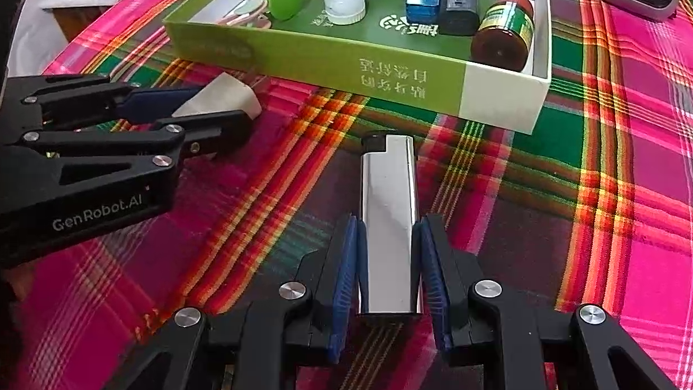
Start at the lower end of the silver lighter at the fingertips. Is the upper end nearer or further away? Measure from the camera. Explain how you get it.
Ends: upper (388, 130); lower (389, 315)
Axis, lower to upper (right, down, forward): (0.06, -0.89, 0.45)
Result: further away

